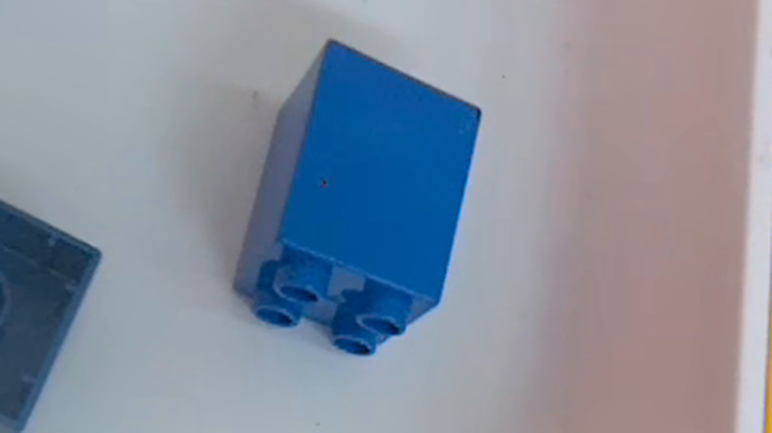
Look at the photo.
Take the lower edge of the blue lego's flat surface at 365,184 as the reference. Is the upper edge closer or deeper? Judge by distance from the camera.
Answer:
Deeper
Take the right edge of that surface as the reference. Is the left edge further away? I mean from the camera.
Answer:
No
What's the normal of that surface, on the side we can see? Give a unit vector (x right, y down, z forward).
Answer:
[0.33, -0.30, -0.89]
